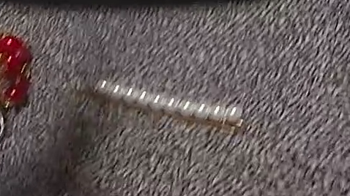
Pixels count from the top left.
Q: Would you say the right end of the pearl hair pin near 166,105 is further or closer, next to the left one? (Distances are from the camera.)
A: closer
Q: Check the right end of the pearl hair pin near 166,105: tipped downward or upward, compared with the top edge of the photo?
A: down
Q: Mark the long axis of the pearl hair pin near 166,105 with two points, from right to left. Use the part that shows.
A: 243,119 and 91,85
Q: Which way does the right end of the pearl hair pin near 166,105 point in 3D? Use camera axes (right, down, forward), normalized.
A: (0.92, 0.22, -0.33)
